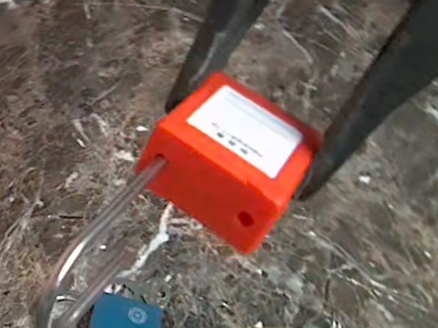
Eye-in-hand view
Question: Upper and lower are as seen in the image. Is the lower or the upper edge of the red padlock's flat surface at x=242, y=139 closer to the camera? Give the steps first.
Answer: Normal (right, down, forward): (0.43, -0.72, -0.54)
Result: lower

